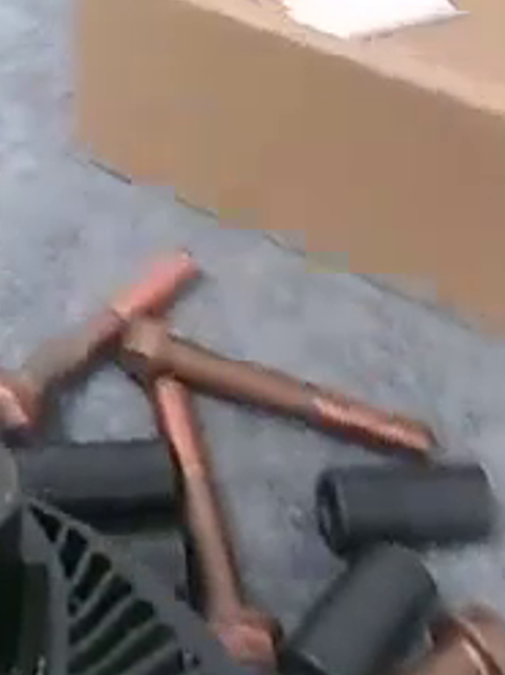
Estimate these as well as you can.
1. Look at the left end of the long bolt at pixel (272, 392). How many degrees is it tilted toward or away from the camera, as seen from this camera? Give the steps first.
Ends: left (120, 340); right (435, 448)
Axis, right to left (right, down, forward): [-0.94, -0.32, -0.07]
Result: 6° toward
